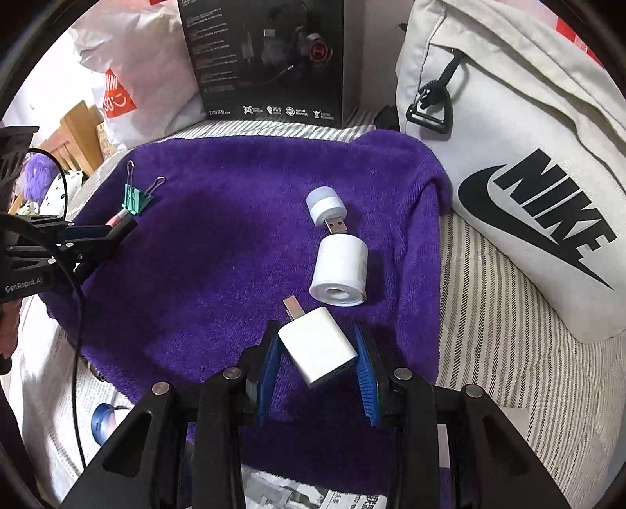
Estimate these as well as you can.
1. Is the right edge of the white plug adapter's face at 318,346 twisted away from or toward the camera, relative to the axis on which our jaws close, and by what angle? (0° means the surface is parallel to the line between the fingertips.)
Toward by 6°
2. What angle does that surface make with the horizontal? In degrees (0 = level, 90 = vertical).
3°
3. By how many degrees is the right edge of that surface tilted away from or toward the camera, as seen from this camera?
Toward by 6°
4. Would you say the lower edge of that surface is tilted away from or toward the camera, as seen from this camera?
Toward
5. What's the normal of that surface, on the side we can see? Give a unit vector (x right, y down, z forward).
(-0.11, -0.52, -0.85)
